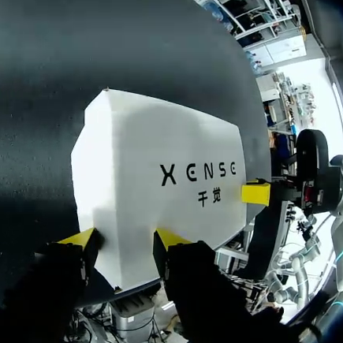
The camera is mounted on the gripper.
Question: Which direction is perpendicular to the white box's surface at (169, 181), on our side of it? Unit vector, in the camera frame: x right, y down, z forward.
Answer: x=0.68, y=-0.03, z=-0.73

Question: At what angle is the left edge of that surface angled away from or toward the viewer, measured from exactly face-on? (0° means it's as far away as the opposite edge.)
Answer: Toward by 42°.

